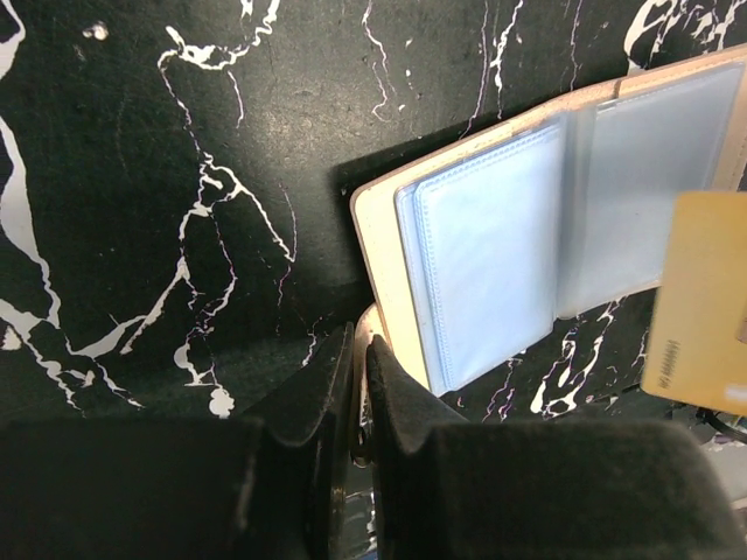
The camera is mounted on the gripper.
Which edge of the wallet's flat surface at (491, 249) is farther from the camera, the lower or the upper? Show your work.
Normal (right, down, forward): (0.45, 0.44, -0.78)
Result: Lower.

